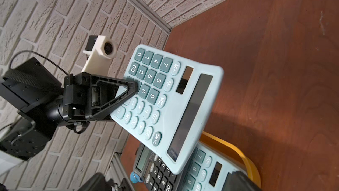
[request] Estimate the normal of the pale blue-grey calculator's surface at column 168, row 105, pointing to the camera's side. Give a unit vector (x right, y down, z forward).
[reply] x=-0.53, y=-0.27, z=-0.81
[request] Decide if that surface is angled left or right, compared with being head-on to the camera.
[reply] left
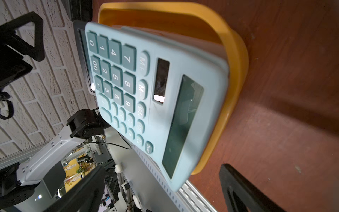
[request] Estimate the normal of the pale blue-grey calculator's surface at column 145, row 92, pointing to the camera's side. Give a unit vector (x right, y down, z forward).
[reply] x=-0.50, y=0.37, z=-0.78
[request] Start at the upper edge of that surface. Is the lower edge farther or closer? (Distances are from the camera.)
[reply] farther
